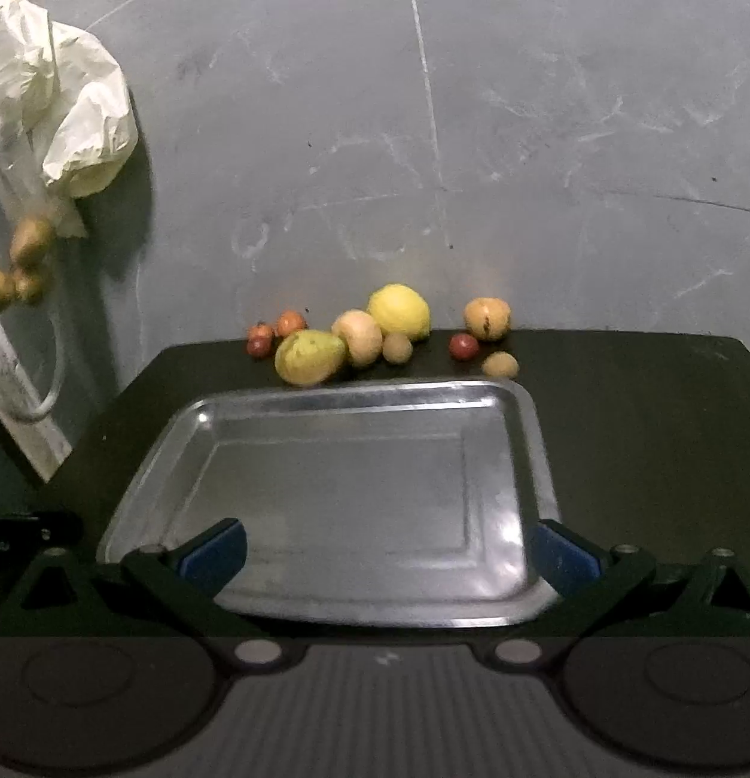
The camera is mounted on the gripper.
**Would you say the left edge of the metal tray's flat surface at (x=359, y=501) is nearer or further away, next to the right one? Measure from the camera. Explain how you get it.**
Normal (right, down, forward): x=-0.14, y=-0.81, z=-0.57
Result: further away

